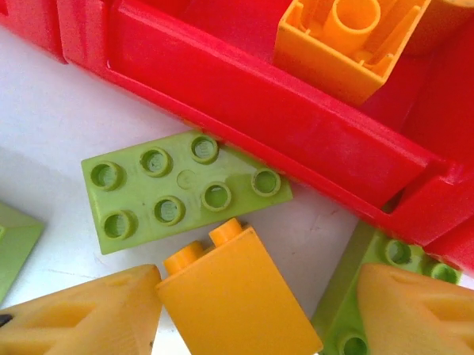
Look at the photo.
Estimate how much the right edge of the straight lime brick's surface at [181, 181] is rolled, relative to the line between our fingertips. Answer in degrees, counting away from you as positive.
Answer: 3
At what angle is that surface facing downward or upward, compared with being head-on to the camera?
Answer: 5° upward.
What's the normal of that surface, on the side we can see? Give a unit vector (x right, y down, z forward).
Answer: [-0.02, -0.10, -0.99]
